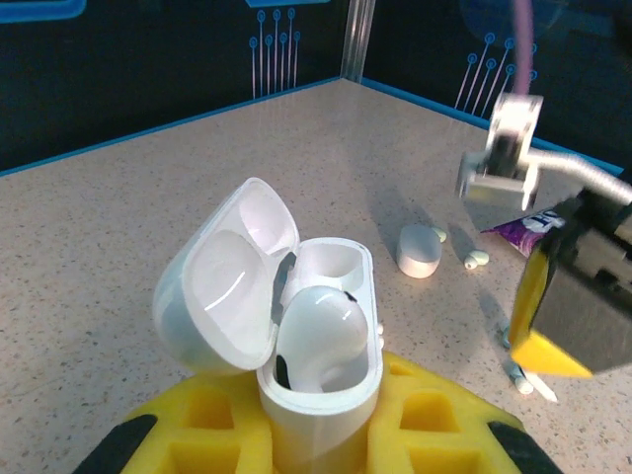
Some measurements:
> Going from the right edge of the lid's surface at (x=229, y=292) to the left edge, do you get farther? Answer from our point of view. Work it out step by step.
Normal (right, down, forward): [0.79, -0.54, -0.29]
Result: No.
